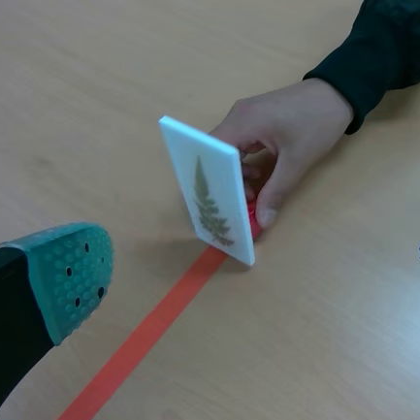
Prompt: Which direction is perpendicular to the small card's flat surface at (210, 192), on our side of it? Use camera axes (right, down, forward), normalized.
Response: [-0.62, 0.64, -0.46]

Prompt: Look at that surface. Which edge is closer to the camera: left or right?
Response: right

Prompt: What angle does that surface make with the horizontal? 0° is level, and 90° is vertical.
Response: 78 degrees

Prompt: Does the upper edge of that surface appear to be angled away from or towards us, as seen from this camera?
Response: towards

